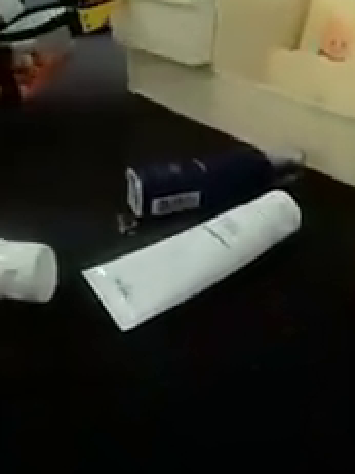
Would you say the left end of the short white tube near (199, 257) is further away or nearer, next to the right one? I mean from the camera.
nearer
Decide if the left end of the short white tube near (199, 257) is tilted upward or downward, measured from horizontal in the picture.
down
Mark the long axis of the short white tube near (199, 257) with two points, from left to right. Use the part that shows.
(98, 304) and (295, 202)
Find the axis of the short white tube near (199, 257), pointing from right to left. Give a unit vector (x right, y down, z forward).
(-0.86, 0.43, -0.28)
